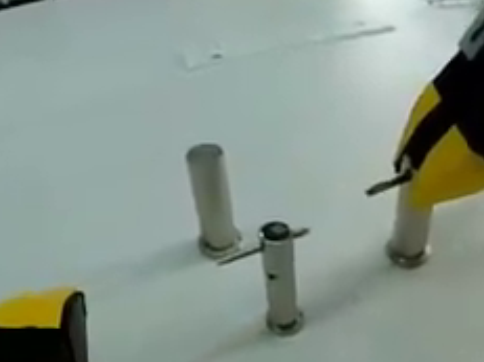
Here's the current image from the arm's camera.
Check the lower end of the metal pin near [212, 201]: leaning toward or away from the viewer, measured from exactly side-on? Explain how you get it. Ends: lower [223, 257]; upper [202, 144]
Axis, upper to lower (right, down, forward): (0.10, 0.81, 0.58)
Result: away
